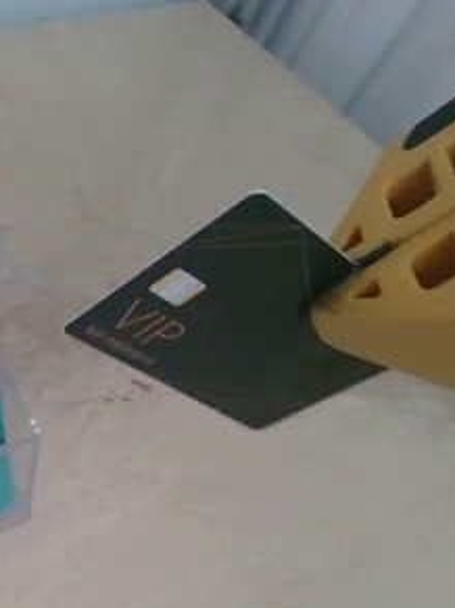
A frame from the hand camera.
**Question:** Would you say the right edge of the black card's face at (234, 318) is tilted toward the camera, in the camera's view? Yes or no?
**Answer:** No.

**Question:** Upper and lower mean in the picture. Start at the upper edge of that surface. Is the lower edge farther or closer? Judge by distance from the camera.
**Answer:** Farther.

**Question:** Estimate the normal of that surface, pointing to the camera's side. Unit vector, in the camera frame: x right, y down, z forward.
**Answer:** [0.26, 0.71, -0.66]

